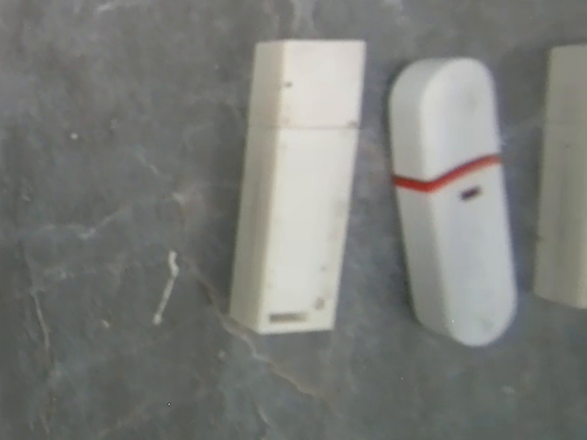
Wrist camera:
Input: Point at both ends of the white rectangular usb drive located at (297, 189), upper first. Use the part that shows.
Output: (316, 39) and (278, 338)
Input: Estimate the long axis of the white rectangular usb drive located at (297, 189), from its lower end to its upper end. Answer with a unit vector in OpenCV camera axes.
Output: (0.14, -0.97, -0.19)
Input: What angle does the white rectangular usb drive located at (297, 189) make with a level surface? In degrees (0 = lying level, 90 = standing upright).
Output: 0°
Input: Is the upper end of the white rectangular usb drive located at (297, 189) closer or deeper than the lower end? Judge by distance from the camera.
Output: closer
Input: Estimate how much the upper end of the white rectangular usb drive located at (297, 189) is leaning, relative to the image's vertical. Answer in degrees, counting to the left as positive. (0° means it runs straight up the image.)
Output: -7
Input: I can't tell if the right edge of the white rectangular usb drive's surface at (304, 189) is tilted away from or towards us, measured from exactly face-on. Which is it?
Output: away
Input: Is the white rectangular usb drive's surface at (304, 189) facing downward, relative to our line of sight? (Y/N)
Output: Y
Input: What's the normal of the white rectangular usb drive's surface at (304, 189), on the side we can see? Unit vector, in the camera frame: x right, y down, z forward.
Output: (0.70, 0.23, -0.68)
